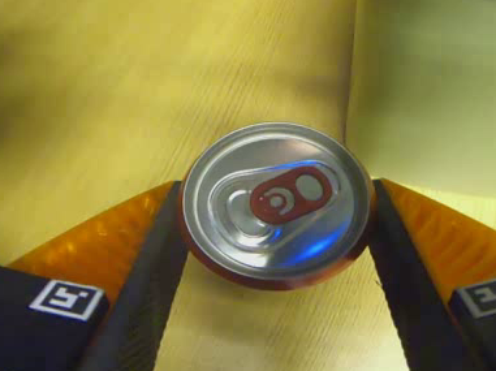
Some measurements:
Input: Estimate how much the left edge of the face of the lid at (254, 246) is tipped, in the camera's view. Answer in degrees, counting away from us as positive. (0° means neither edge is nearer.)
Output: 3
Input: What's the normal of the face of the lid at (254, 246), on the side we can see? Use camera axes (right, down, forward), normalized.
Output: [-0.07, -0.19, -0.98]
